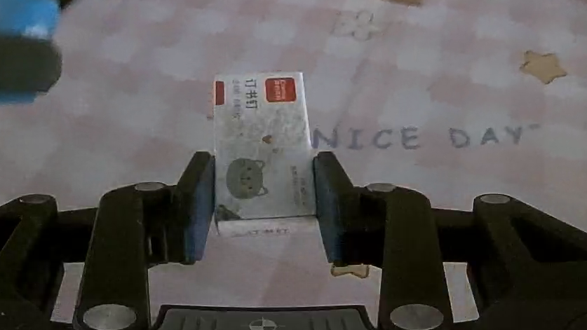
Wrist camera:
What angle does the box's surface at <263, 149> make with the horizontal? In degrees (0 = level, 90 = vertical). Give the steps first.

Normal (right, down, forward): x=0.02, y=-0.48, z=-0.88
Up: x=-0.03, y=-0.60, z=-0.80
Result: 9 degrees.

